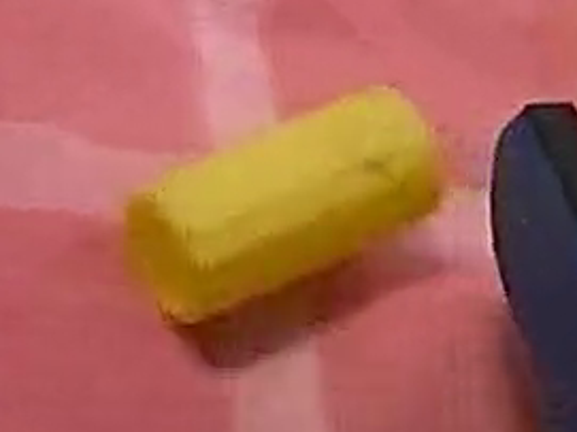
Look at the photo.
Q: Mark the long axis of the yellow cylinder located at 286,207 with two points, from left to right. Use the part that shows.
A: 138,277 and 431,134
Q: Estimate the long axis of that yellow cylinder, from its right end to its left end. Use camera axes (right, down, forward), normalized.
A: [-0.82, 0.41, -0.40]
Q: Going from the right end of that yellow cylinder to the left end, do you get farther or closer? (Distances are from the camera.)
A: closer
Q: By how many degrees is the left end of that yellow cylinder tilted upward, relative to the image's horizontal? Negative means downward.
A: -26
